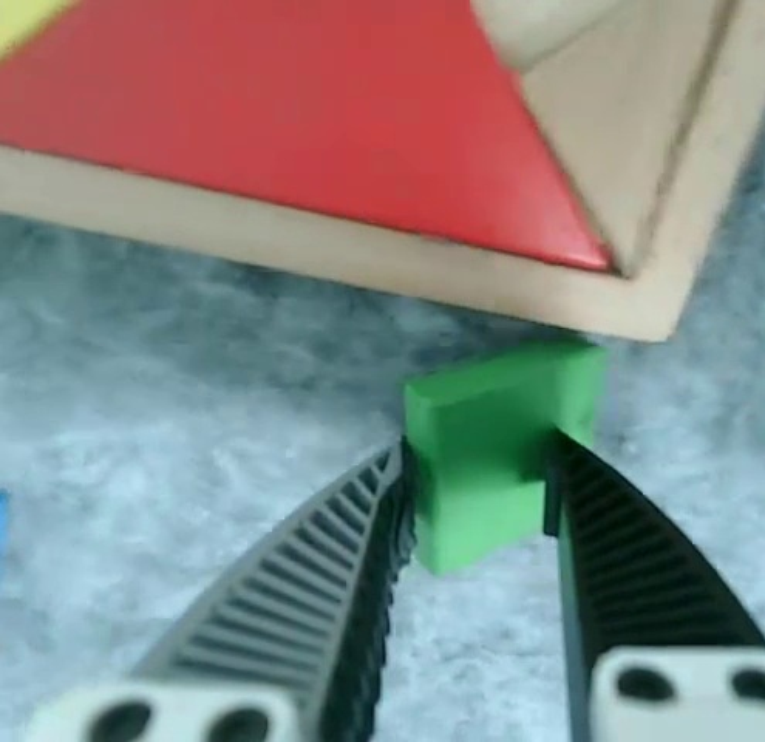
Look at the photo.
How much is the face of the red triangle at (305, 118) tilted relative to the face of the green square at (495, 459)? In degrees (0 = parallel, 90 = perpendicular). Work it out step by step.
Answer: Normal (right, down, forward): x=0.01, y=0.42, z=-0.91
Other normal: x=0.43, y=0.43, z=-0.80
Result: 25 degrees
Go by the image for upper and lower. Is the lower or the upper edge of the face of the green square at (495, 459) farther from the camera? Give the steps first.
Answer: Normal (right, down, forward): x=0.43, y=0.43, z=-0.80
Result: The lower edge
